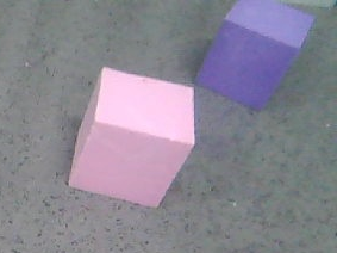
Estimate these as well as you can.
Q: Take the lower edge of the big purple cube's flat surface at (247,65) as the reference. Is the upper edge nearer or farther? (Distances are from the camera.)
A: nearer
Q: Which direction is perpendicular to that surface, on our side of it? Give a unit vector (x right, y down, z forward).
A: (-0.31, 0.48, -0.82)
